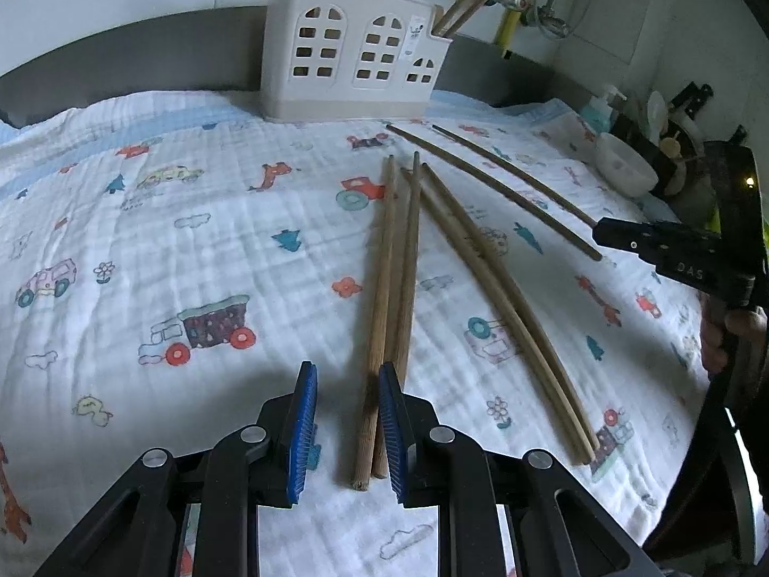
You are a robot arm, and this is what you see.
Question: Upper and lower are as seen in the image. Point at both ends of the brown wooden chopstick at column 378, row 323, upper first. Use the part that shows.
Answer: column 392, row 155 and column 359, row 490

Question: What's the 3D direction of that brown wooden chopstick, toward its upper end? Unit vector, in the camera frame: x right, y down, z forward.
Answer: x=0.06, y=-0.77, z=0.64

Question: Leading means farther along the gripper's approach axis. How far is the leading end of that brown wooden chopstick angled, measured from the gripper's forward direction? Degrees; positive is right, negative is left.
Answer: 10

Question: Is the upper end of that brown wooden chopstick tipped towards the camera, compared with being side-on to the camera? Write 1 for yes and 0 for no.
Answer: 0

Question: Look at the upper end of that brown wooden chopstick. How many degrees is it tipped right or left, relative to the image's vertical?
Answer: 6 degrees right

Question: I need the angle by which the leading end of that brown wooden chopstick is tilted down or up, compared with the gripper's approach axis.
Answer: 36 degrees up

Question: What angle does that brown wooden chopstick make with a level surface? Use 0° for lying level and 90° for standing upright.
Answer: 1 degree

